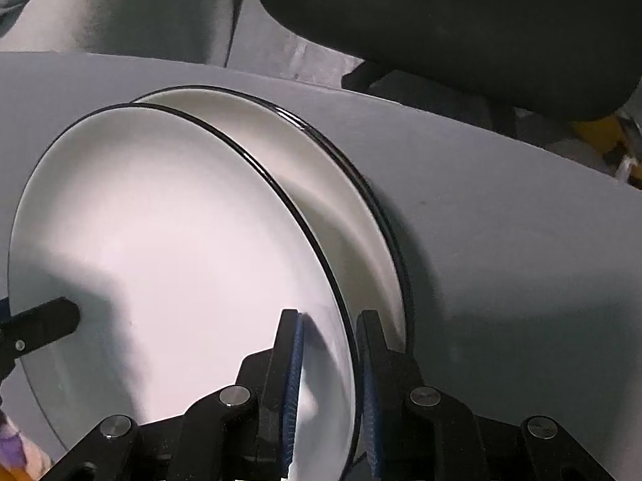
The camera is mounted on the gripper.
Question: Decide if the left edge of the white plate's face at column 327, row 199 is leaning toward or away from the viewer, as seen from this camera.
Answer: Away from the viewer.

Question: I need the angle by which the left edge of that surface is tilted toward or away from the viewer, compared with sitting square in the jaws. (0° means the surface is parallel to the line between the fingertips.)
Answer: Away from the viewer by 16°.

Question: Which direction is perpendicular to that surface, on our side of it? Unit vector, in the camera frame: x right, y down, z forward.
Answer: (-0.29, 0.11, -0.95)

